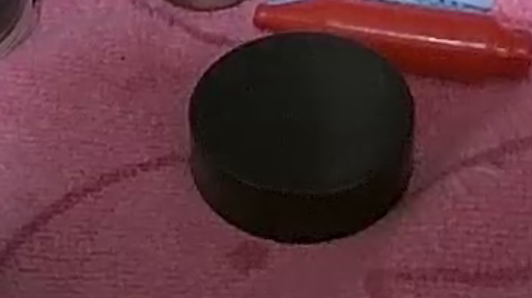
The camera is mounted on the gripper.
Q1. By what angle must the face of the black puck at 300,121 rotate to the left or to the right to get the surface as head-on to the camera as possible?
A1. Turn it right by 1 deg.

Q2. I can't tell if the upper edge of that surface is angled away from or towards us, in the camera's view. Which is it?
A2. Away.

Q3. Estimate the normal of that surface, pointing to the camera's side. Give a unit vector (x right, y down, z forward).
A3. (-0.03, -0.65, -0.76)

